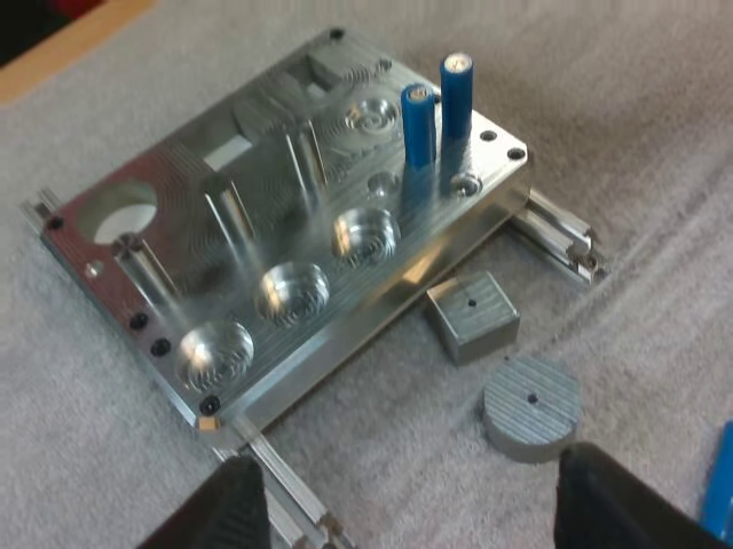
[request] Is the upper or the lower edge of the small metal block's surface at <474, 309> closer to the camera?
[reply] Lower
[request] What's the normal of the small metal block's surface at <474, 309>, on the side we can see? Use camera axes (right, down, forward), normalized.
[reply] [-0.13, -0.55, -0.82]
